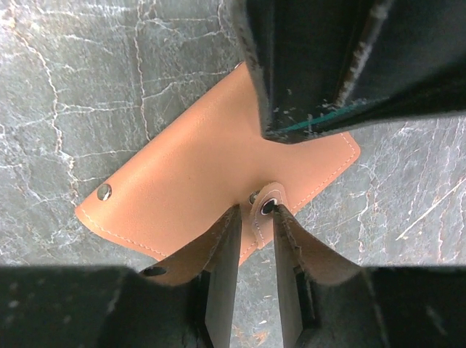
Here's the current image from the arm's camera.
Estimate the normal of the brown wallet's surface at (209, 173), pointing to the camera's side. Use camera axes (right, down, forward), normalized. [0.22, 0.42, -0.88]
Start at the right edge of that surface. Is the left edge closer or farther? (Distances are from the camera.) Closer.
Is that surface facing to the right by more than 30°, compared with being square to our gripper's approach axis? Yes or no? No.
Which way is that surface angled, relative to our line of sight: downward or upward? Down.
